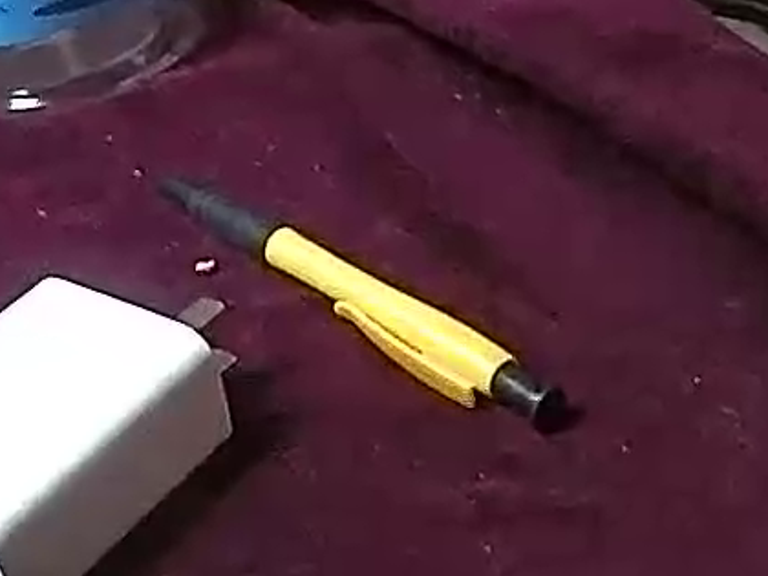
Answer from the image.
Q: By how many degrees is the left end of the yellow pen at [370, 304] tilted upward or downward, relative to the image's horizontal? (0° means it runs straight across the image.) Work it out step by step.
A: Ends: left [171, 187]; right [564, 428]
Result: Upward by 32°
